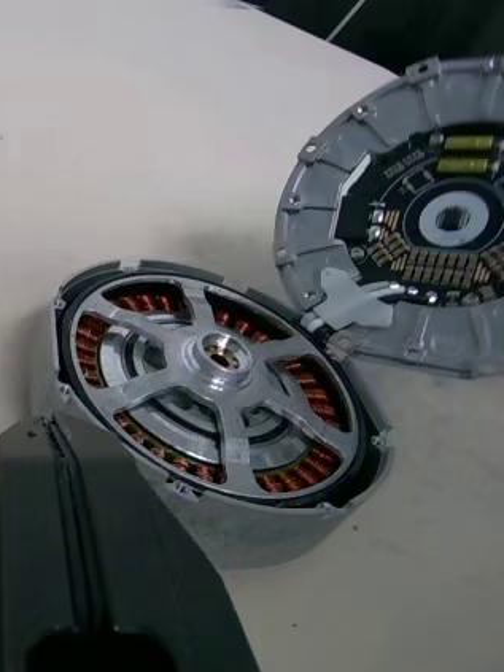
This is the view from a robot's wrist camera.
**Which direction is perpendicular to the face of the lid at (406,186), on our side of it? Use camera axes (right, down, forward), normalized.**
[-0.15, 0.08, -0.99]

